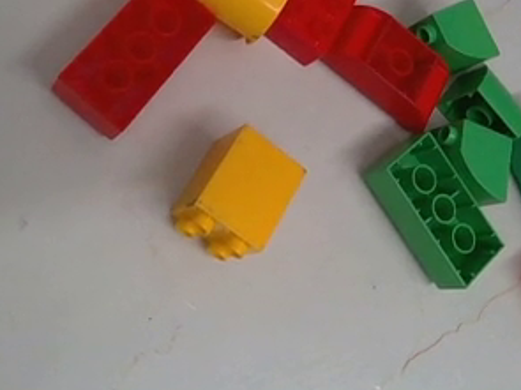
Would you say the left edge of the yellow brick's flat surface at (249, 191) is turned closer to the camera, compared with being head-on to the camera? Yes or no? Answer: yes
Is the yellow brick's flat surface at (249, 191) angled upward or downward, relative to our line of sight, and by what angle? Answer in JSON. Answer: {"direction": "up", "degrees": 7}
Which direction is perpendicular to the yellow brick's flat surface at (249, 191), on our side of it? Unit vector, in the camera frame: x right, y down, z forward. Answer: x=0.39, y=-0.11, z=-0.91
